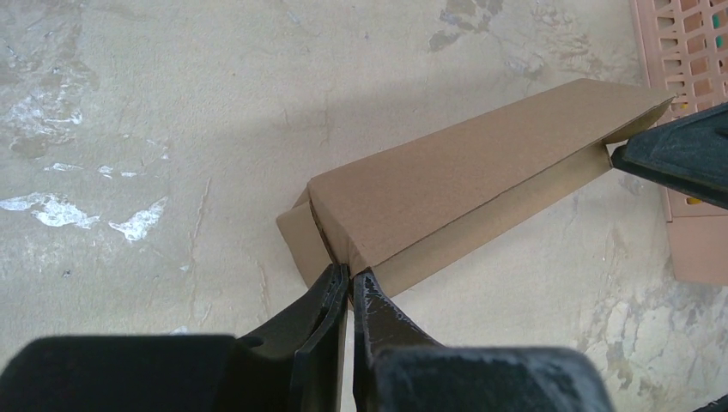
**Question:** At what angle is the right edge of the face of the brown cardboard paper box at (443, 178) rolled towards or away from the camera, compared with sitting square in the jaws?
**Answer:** 4 degrees towards the camera

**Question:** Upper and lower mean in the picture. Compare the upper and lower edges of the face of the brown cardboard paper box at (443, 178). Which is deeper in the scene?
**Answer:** the upper edge

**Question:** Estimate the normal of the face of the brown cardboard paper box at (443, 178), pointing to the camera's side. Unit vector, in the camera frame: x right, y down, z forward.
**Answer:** x=-0.06, y=-0.75, z=-0.66

